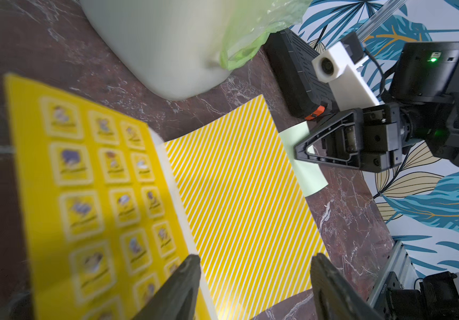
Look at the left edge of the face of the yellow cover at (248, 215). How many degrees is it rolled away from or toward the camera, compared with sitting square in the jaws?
6° away
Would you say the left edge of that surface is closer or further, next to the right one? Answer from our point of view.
further
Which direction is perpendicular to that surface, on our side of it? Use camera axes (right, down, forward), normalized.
(-0.25, -0.23, -0.94)
